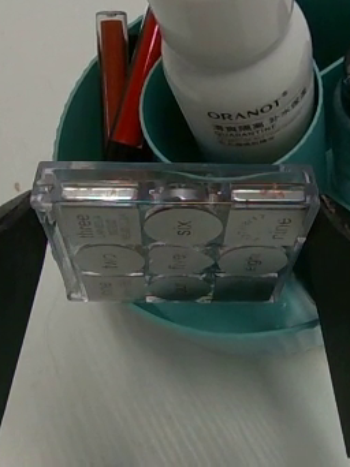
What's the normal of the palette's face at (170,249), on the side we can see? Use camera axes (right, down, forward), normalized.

[-0.01, 0.86, -0.52]

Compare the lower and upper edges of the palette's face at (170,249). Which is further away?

The lower edge.

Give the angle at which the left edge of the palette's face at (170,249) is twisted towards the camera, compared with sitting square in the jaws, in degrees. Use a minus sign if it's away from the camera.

1

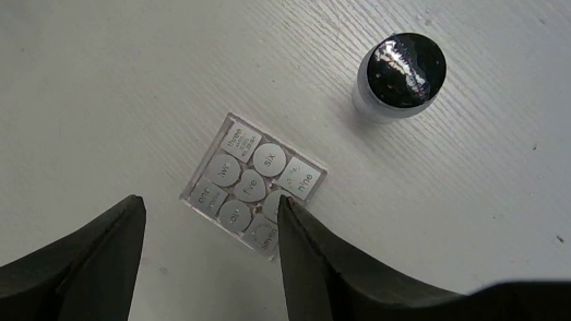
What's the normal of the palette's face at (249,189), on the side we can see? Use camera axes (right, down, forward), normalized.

[-0.14, 0.03, -0.99]

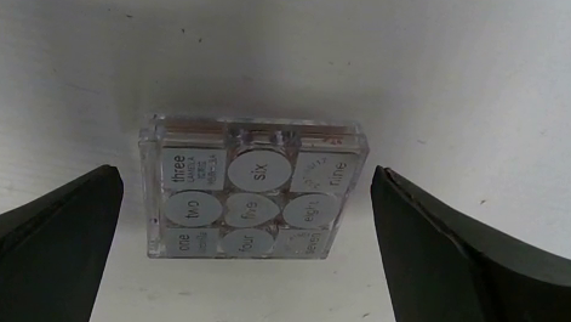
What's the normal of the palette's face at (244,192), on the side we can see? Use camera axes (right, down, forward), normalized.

[0.08, 0.73, -0.68]

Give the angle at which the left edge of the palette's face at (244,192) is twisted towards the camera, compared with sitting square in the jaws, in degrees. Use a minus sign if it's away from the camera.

3

